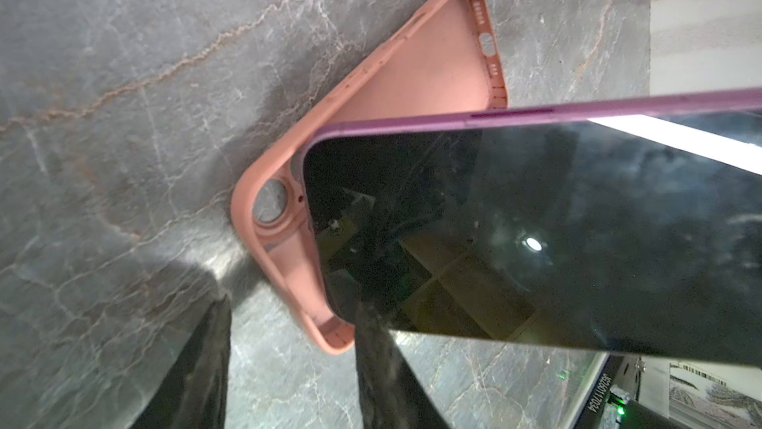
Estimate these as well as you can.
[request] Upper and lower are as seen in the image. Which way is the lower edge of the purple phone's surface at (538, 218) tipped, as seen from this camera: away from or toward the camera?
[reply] Away
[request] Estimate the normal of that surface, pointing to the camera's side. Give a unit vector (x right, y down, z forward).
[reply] x=-0.08, y=0.54, z=-0.84
